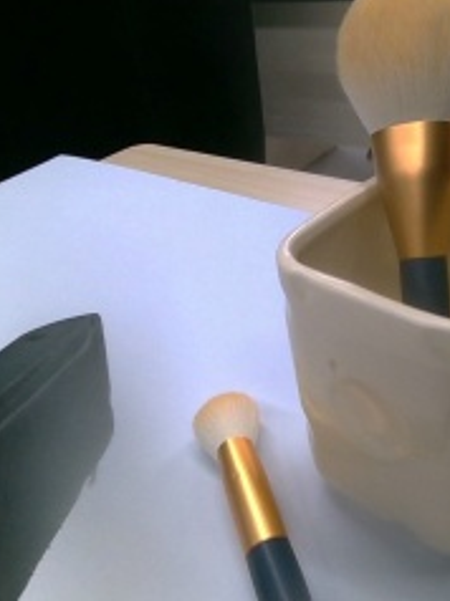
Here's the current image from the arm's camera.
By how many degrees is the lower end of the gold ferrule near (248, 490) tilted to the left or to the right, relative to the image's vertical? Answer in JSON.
{"direction": "right", "degrees": 18}
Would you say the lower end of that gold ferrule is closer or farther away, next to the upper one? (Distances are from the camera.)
Closer
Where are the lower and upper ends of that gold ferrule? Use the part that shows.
(265, 544) and (231, 438)
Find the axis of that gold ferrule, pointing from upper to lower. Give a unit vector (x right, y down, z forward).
[0.24, 0.61, -0.76]
